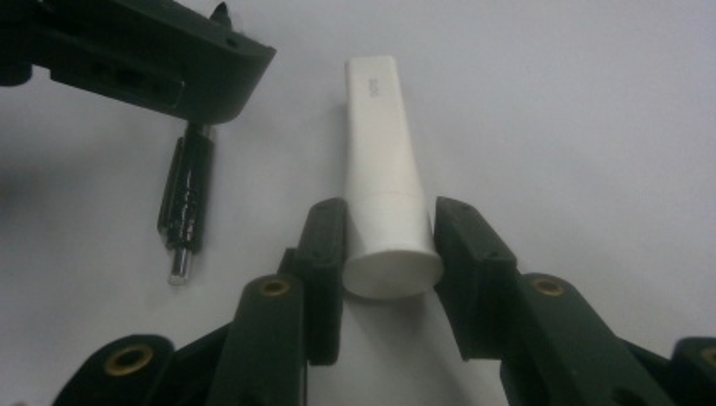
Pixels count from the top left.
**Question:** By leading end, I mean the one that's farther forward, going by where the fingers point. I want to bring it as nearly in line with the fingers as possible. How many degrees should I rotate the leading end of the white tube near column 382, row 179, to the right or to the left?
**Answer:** turn it 3 degrees to the right

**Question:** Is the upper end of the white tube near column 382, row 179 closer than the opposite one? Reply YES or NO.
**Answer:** NO

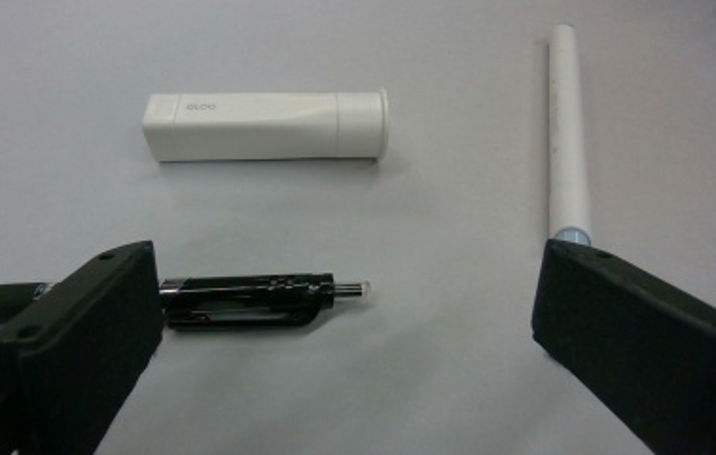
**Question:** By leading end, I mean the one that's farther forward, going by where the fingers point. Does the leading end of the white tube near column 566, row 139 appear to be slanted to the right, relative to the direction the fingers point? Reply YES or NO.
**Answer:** YES

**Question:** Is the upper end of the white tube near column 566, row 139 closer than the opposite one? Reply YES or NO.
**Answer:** NO

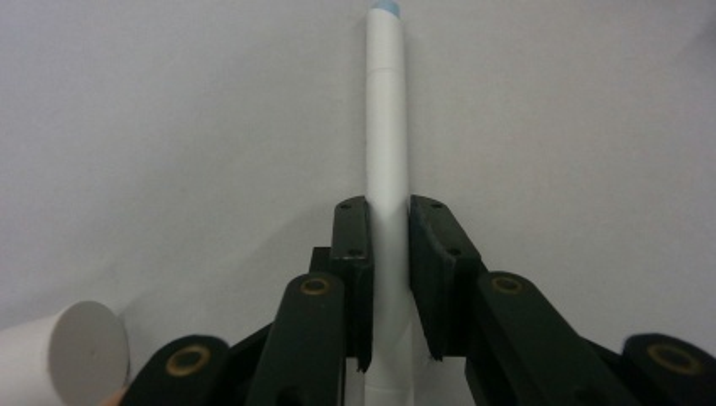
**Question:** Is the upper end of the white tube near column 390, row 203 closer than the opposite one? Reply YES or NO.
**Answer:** NO

